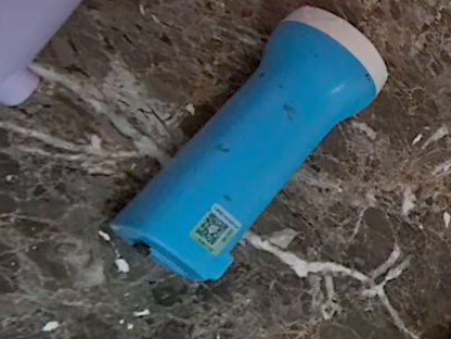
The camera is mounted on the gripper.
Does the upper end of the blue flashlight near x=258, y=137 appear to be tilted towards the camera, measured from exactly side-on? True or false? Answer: false
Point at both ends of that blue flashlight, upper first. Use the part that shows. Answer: x=354, y=28 and x=150, y=259
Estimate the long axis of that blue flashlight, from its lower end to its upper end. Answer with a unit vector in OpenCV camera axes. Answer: [0.59, -0.77, 0.23]
